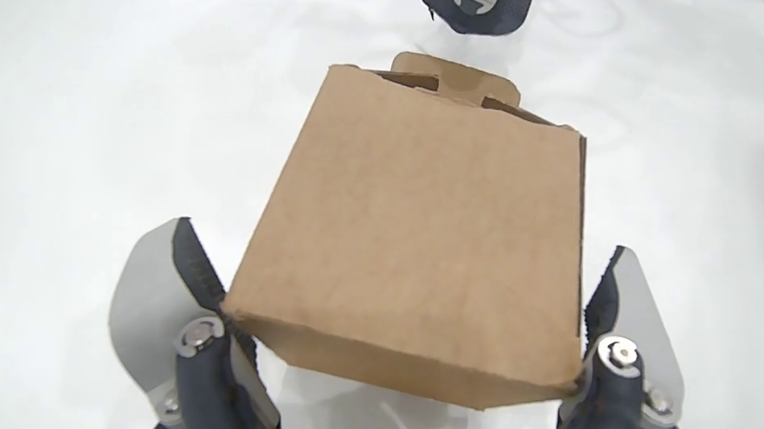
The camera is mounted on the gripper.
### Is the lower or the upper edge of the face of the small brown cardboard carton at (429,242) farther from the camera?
The upper edge.

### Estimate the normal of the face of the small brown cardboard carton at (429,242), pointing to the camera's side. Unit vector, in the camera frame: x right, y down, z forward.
x=0.06, y=-0.52, z=-0.85

